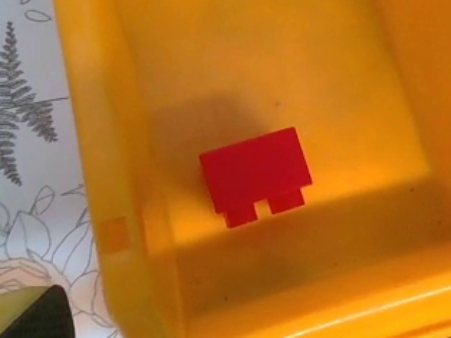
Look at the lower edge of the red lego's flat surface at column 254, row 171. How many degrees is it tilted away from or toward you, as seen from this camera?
toward me by 4 degrees
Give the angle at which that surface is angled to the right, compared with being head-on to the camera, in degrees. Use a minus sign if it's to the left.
3
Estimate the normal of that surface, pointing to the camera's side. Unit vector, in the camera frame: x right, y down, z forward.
(-0.01, -0.08, -1.00)
